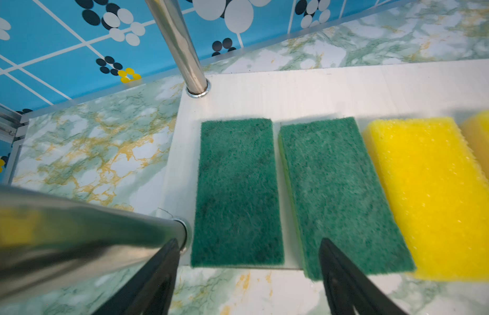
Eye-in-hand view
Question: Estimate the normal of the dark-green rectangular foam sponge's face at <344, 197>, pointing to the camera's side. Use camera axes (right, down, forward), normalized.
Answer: (-0.10, -0.38, -0.92)

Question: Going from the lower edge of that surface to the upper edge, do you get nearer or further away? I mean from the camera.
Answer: Further away.

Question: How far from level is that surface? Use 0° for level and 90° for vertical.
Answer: 0 degrees.

